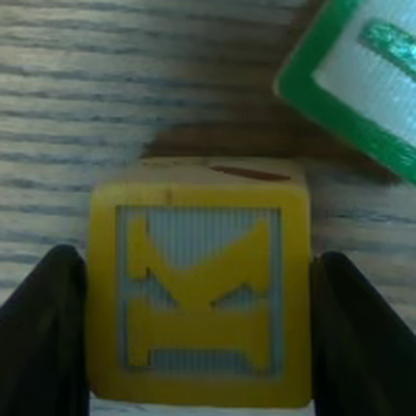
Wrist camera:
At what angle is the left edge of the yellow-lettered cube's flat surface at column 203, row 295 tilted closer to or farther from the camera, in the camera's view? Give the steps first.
Normal (right, down, forward): (-0.09, 0.13, -0.99)
Result: farther from the camera by 5 degrees
